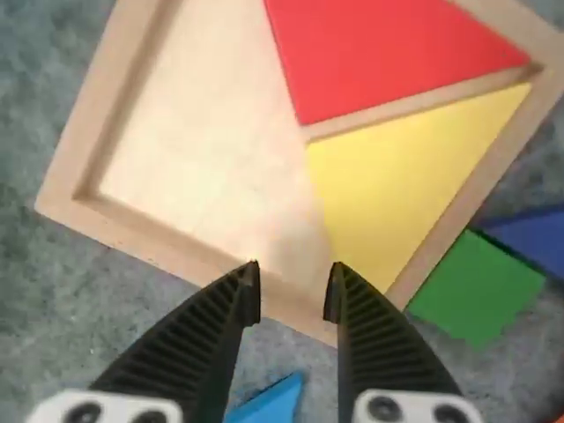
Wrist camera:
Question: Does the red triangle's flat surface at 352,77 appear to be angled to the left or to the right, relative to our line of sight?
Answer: Right.

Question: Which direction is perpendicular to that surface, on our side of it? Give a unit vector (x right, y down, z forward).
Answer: [0.08, 0.29, -0.95]

